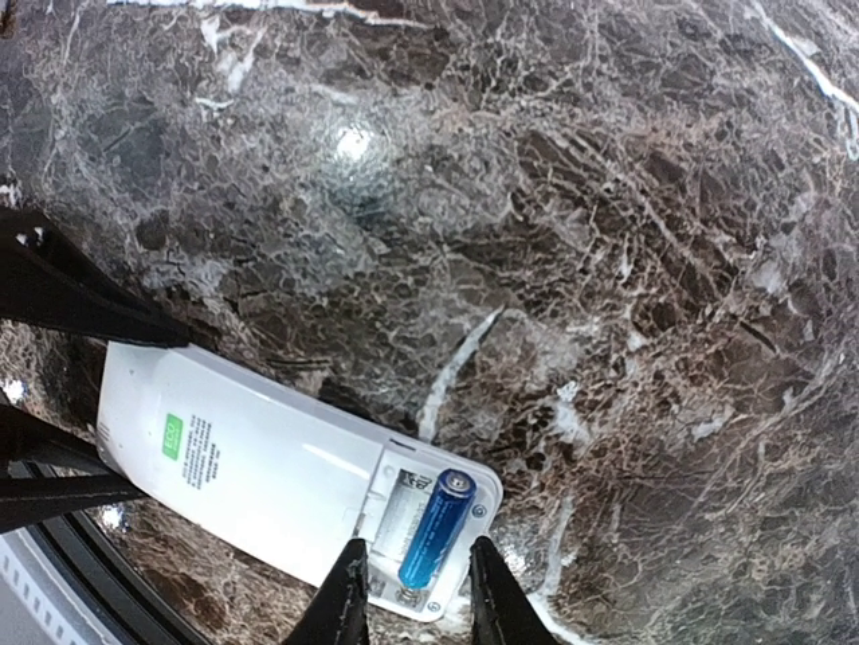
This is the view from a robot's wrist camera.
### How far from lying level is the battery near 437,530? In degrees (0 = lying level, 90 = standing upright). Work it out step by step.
Ends: upper 464,472; lower 408,588
Axis, lower to upper (right, down, forward): [0.35, -0.93, -0.12]
Up: [-0.14, 0.02, -0.99]
Result: 3 degrees

